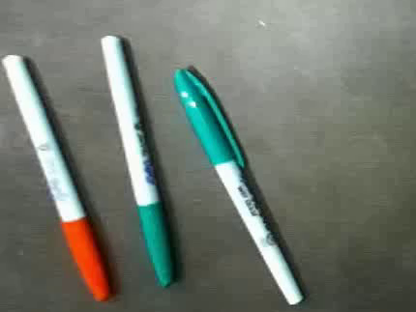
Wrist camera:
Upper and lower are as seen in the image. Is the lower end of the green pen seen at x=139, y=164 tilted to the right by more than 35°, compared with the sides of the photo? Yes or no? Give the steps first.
Ends: lower x=168, y=286; upper x=108, y=36
Result: No
